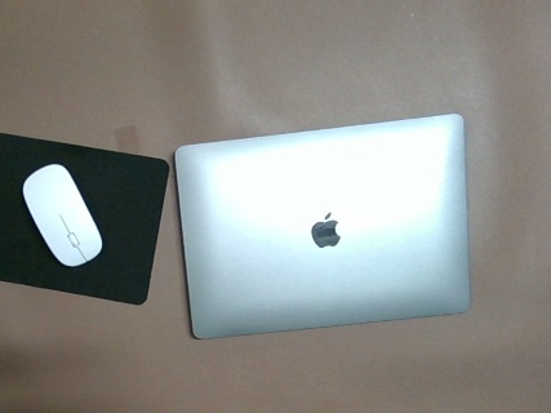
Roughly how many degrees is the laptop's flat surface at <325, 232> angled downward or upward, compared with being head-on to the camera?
1 deg up
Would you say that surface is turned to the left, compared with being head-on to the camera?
No
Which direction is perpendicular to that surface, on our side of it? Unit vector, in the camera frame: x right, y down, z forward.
[0.20, -0.06, -0.98]
